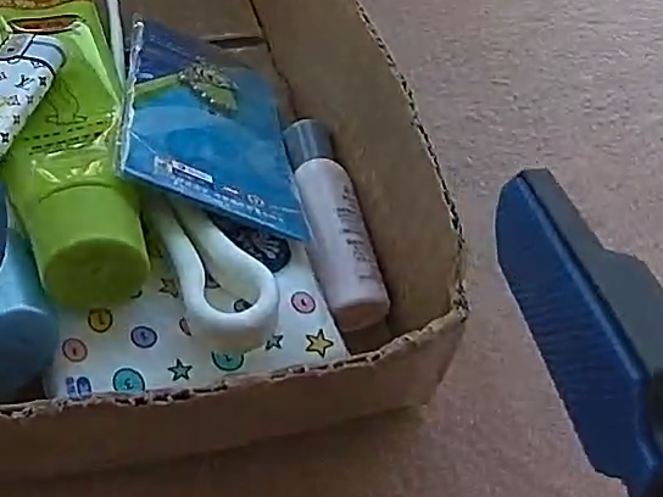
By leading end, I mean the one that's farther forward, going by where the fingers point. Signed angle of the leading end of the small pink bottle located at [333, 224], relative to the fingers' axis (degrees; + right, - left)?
-10
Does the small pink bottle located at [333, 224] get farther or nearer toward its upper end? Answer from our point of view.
farther
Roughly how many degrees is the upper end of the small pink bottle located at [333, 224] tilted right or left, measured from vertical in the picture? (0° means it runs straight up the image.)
18 degrees left
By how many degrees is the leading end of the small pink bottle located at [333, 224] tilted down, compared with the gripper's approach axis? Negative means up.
-16
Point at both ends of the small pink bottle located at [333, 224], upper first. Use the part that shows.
[299, 121] and [367, 327]
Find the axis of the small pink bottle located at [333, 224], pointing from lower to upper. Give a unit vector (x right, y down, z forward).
[-0.24, -0.77, 0.59]
